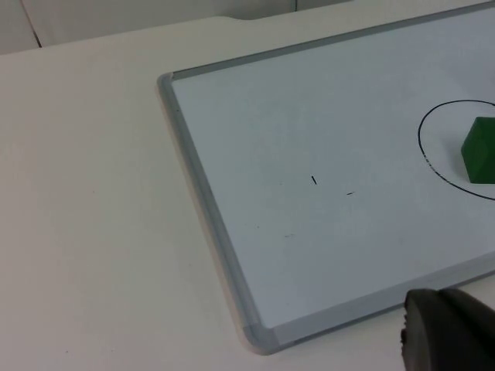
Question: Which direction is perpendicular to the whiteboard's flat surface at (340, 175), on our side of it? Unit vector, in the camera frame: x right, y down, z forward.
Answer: (-0.02, -0.66, -0.76)

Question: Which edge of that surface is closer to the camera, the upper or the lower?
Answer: the lower edge

